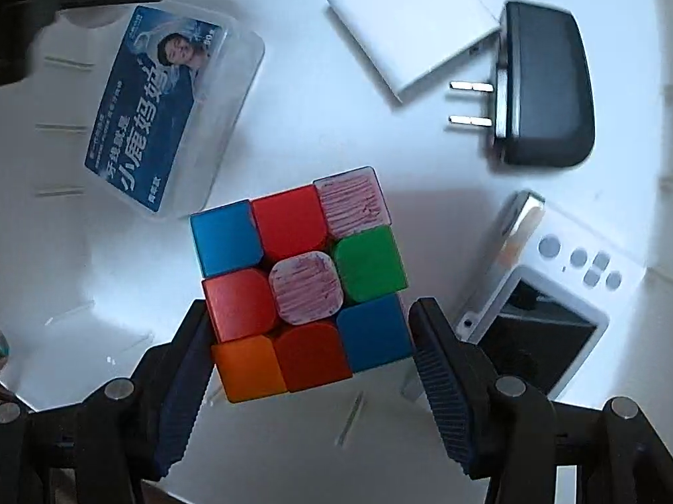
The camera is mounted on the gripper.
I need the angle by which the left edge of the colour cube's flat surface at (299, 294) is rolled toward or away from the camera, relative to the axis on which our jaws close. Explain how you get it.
Normal (right, down, forward): (0.03, 0.00, -1.00)
Line between the fingertips: (1.00, 0.00, 0.05)
Result: Away by 1 degree.
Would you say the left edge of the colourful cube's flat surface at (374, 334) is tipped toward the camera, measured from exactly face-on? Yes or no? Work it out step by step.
Normal (right, down, forward): (0.08, 0.01, -1.00)
Result: Yes.
